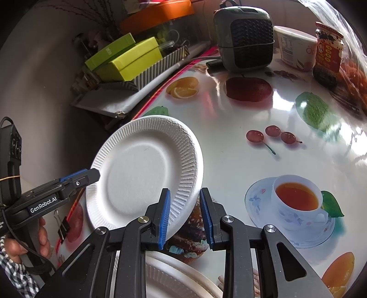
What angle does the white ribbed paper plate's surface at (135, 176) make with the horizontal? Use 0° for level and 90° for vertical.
4°.
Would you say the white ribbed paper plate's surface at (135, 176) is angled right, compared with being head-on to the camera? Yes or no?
No.
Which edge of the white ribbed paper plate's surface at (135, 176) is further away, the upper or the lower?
The upper edge.
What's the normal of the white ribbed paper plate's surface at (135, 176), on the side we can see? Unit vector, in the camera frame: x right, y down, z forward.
(-0.33, -0.48, -0.81)
